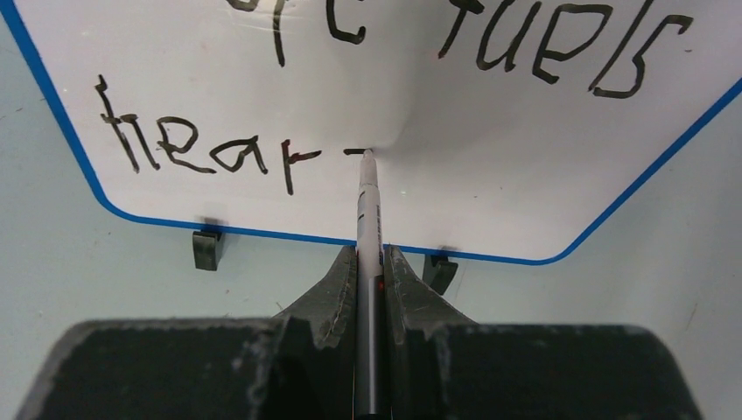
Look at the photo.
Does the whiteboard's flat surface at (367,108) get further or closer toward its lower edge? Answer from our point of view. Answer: Further.
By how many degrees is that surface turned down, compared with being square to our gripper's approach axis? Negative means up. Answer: -2
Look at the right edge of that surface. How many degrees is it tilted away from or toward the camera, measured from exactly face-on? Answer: 0 degrees.
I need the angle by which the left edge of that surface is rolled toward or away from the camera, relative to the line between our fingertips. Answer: 1 degree toward.
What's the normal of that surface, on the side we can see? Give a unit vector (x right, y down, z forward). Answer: [0.01, 0.75, -0.66]
